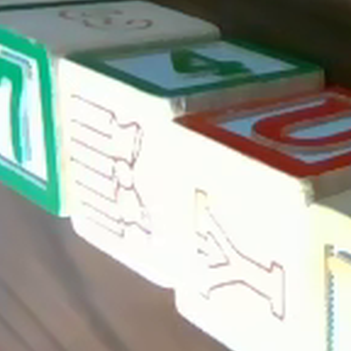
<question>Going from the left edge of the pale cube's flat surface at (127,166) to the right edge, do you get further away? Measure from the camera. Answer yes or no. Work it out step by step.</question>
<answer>Normal (right, down, forward): x=-0.84, y=0.21, z=-0.51
Result: No</answer>
